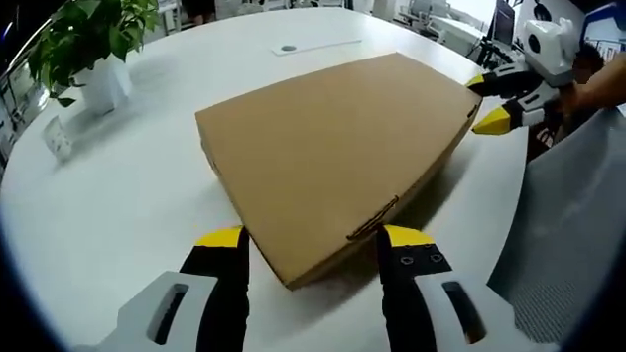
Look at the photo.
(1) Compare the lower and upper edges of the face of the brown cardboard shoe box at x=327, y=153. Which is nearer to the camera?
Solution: lower
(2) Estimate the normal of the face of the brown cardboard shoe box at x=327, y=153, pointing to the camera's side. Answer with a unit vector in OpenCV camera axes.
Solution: (0.04, -0.55, -0.83)
